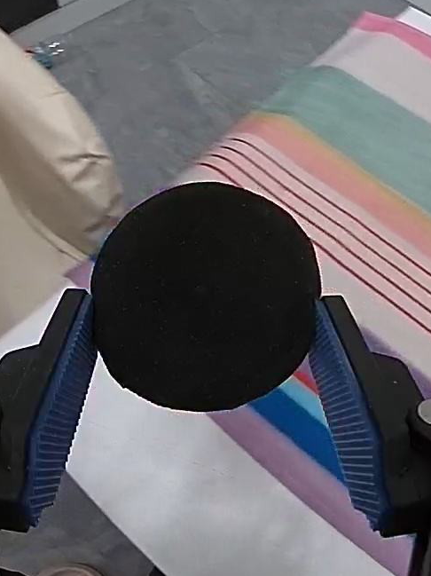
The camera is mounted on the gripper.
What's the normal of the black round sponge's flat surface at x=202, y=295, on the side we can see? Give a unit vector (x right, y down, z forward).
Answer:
(0.01, -0.13, -0.99)
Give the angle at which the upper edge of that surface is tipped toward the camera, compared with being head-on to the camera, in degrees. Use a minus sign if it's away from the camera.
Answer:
-7
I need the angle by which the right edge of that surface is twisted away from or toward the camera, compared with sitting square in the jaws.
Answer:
Toward by 2 degrees.
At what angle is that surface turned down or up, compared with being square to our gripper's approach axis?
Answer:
Up by 35 degrees.
